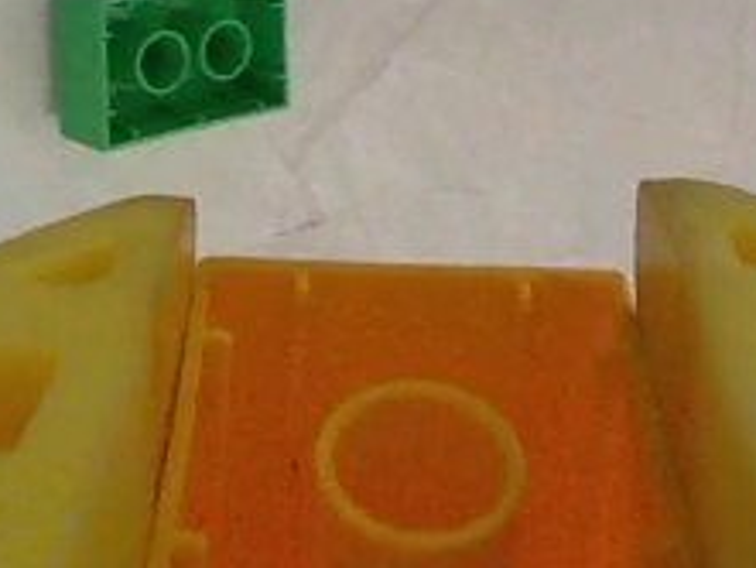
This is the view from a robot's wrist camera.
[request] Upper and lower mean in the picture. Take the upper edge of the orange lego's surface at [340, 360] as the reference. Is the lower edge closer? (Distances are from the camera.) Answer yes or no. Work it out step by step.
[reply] Normal (right, down, forward): [0.05, -0.31, -0.95]
Result: Yes
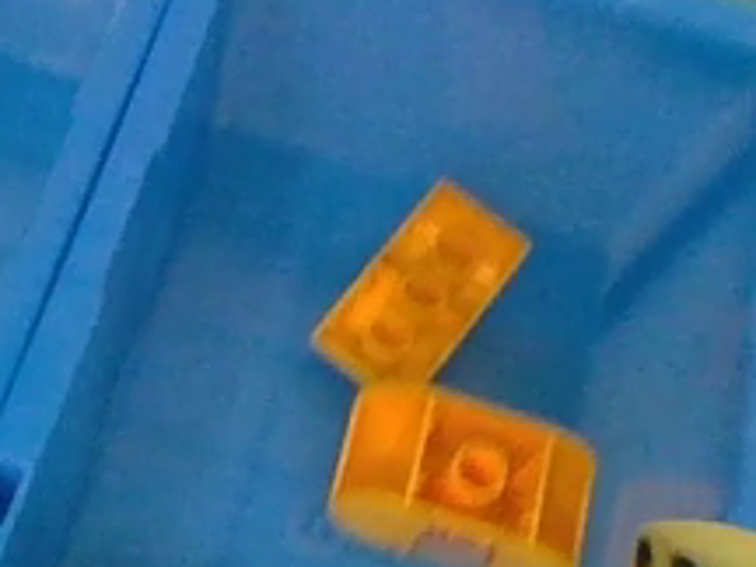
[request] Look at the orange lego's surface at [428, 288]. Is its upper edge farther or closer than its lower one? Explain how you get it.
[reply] Normal (right, down, forward): [0.13, -0.37, -0.92]
Result: Farther
